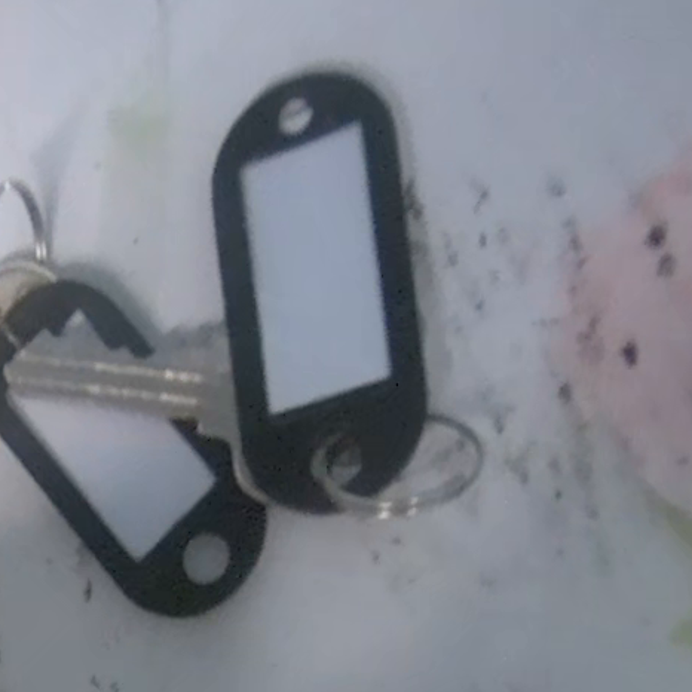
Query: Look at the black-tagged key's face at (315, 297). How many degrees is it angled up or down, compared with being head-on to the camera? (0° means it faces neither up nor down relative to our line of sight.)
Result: 19 deg up
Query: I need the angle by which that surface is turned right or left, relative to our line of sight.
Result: 11 deg left
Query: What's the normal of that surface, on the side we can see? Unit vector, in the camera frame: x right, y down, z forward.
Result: x=-0.15, y=-0.29, z=-0.95
